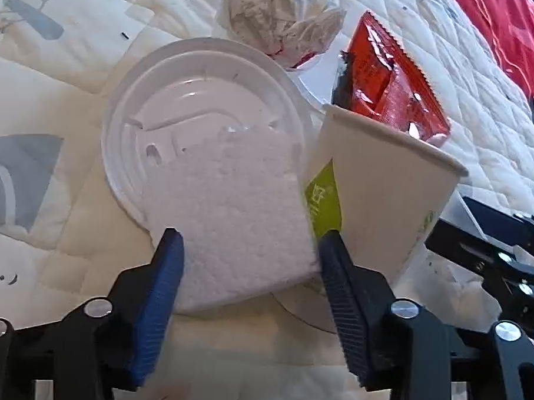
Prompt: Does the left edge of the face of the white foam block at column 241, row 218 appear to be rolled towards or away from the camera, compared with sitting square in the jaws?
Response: away

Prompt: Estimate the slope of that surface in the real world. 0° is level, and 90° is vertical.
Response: 35 degrees

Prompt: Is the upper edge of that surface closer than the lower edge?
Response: no

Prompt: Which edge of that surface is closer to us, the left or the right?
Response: right

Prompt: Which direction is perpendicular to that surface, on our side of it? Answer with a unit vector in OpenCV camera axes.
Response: x=-0.14, y=-0.30, z=-0.94

